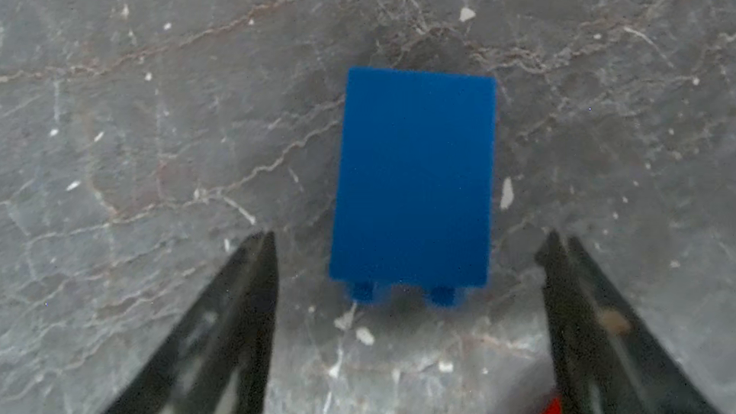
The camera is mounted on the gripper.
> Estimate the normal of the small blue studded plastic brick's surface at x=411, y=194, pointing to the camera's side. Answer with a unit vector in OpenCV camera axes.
x=-0.01, y=0.20, z=-0.98
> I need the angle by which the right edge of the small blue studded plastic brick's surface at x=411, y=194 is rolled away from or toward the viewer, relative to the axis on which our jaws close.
5° away.
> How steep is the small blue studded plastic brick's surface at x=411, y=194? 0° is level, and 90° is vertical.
1°.
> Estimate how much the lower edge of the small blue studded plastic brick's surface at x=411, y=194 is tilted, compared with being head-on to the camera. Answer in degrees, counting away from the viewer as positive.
10
